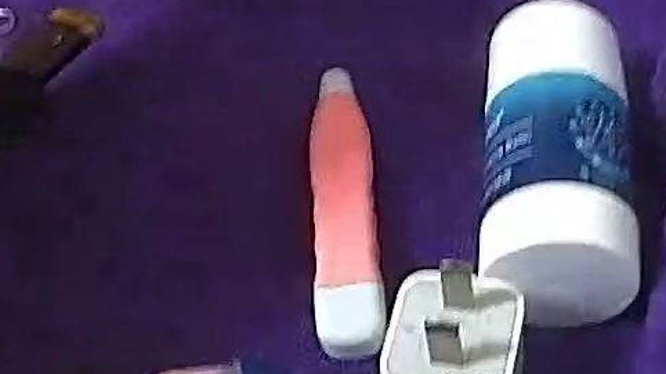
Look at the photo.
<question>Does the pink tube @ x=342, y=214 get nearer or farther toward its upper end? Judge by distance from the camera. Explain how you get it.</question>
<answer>Ends: upper x=333, y=69; lower x=350, y=360
Axis, lower to upper (right, down, forward): [-0.04, -0.77, 0.64]
Result: farther</answer>
